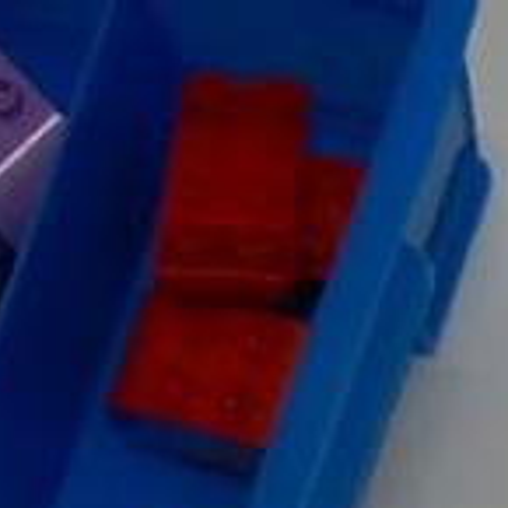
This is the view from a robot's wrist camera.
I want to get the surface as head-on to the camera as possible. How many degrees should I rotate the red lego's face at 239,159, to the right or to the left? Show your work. Normal (right, down, forward): [-0.16, -0.58, -0.80]
Result: turn it 12 degrees to the right
